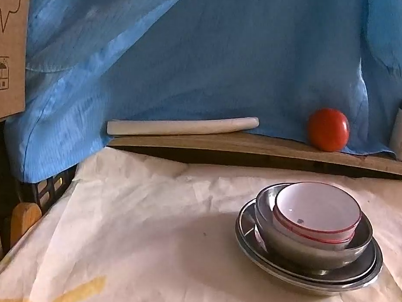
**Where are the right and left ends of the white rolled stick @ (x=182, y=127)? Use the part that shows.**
(x=259, y=127) and (x=106, y=131)

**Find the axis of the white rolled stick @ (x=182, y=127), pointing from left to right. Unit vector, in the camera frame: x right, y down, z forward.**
(0.97, -0.03, 0.24)

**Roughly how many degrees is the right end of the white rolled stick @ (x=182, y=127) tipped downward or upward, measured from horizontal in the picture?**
2 deg up

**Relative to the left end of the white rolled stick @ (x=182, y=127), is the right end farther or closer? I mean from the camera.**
Farther

